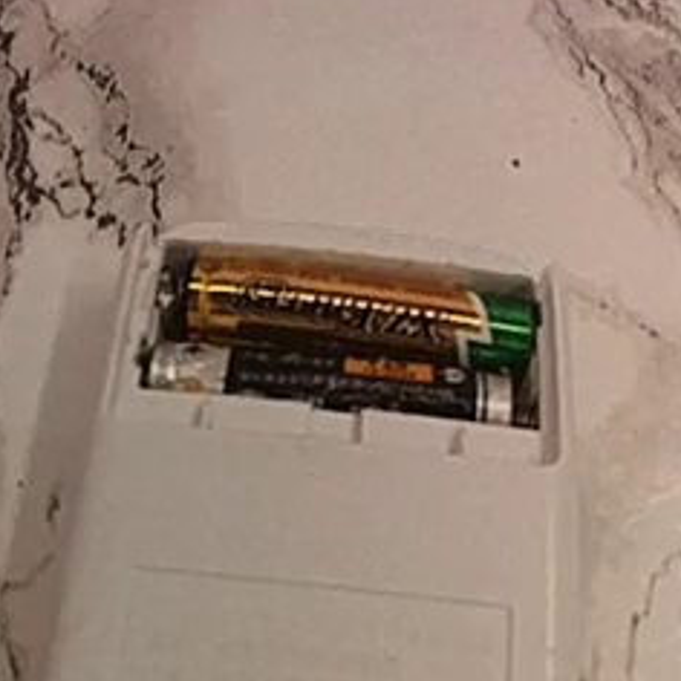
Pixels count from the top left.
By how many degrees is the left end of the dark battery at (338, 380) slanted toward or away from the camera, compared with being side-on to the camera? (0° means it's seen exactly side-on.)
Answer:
3 degrees toward
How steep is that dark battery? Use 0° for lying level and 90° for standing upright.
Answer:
0 degrees
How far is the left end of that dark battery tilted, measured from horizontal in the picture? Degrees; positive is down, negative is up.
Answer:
-5
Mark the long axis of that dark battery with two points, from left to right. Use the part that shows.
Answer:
(146, 365) and (530, 402)
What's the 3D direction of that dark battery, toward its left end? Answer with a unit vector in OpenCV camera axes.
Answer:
x=-0.99, y=-0.09, z=-0.05
